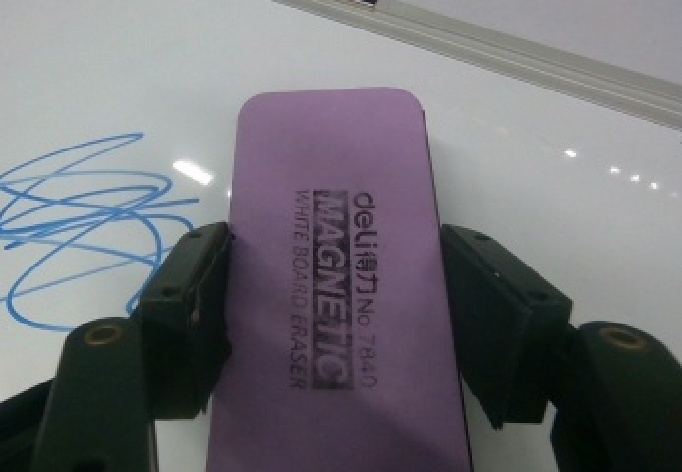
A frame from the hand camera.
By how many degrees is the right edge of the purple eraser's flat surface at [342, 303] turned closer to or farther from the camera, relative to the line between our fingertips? 5° closer
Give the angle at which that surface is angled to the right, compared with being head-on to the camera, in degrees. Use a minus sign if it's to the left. 2
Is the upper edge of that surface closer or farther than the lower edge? Farther
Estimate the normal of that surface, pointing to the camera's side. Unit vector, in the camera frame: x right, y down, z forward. [0.04, -0.36, -0.93]
